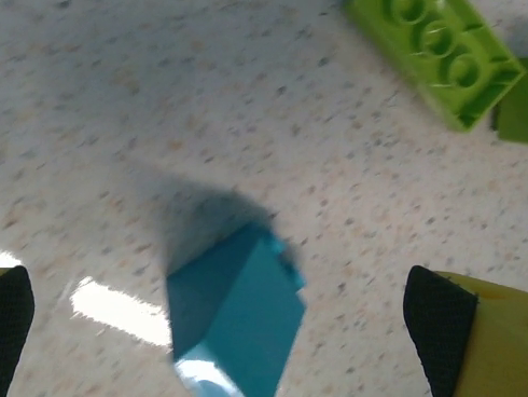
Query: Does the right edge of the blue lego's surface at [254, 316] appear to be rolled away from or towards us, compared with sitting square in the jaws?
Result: Away
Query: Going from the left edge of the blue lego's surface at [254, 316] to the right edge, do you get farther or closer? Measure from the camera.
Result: Farther
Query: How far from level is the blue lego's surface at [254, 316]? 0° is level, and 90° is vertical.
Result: 50°
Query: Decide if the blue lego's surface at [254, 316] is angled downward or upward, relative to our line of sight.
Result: Up
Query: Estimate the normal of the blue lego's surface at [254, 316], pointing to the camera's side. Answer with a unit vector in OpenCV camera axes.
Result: x=0.79, y=-0.28, z=-0.55
